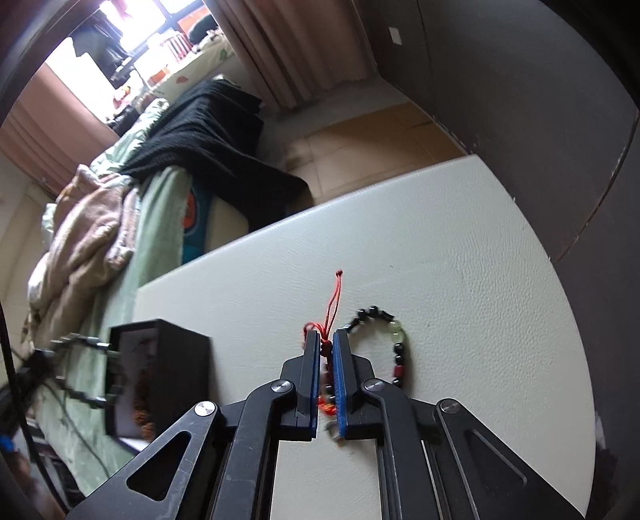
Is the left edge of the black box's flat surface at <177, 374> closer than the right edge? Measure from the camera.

yes

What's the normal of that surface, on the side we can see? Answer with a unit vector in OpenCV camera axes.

[0.94, -0.21, -0.27]

